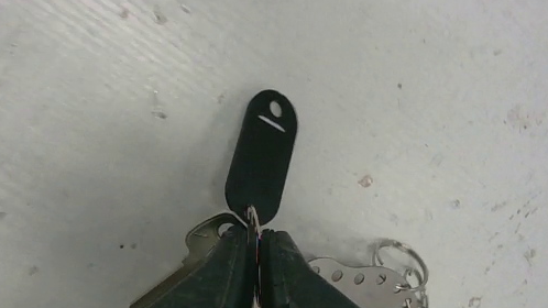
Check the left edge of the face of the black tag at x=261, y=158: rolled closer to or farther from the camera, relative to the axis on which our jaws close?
Closer.
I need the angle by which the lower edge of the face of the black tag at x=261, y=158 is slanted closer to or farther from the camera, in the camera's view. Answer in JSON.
{"direction": "farther", "degrees": 3}
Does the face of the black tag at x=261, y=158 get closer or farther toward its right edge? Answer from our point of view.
Farther.
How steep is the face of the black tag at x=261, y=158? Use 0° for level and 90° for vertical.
2 degrees.
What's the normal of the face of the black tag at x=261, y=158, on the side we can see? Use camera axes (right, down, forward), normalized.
[0.31, 0.04, -0.95]
